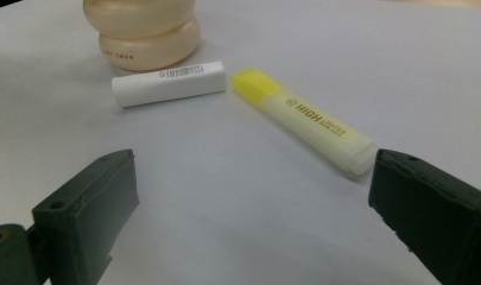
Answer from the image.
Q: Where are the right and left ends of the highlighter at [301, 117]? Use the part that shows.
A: [372, 166] and [236, 72]
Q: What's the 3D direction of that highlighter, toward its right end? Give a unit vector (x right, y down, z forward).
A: (0.58, 0.56, -0.59)
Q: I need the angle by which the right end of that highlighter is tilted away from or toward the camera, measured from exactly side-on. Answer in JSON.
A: {"direction": "toward", "degrees": 32}
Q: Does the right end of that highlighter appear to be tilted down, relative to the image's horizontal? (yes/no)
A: yes
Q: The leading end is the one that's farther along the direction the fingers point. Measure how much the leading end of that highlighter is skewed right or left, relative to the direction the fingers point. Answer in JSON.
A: {"direction": "left", "degrees": 36}
